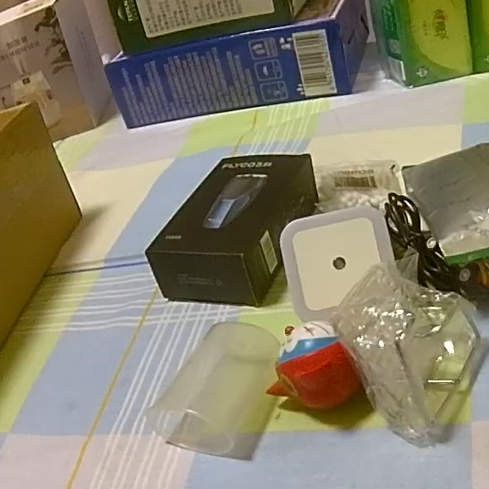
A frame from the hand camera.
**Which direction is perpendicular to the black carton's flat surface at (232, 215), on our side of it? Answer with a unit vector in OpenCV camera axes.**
(-0.26, -0.79, -0.56)

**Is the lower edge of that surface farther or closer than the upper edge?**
closer

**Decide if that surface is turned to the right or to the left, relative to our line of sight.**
left

